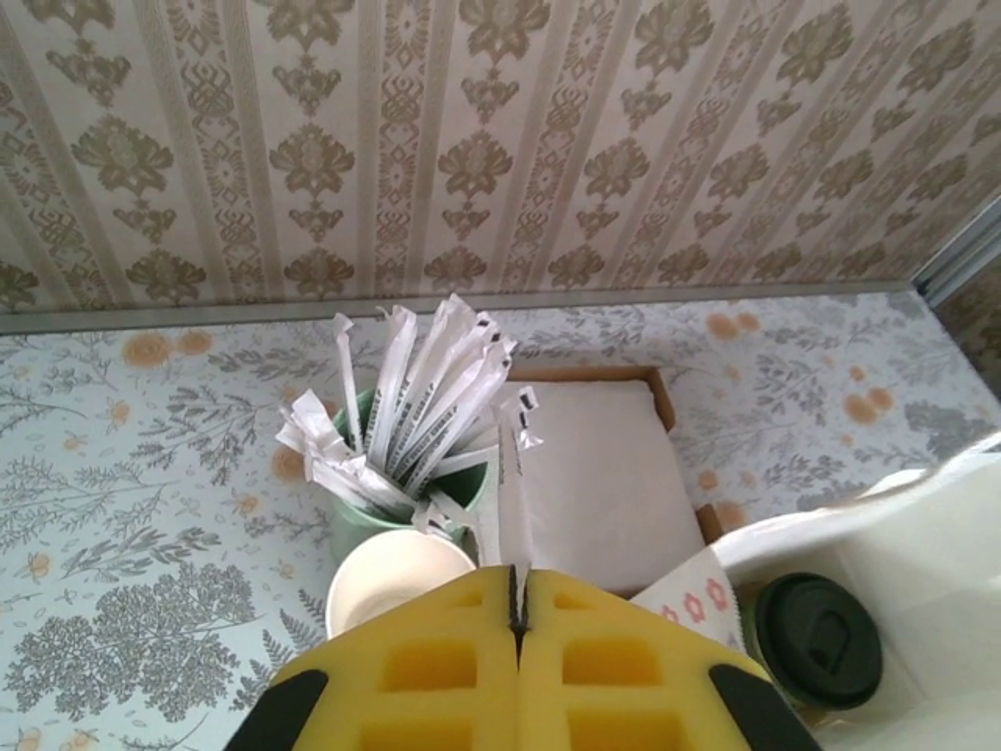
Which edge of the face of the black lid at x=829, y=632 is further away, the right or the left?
the right edge

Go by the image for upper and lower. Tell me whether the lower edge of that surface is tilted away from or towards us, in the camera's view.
towards

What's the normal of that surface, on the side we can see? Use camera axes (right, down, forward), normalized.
[0.22, -0.57, -0.79]

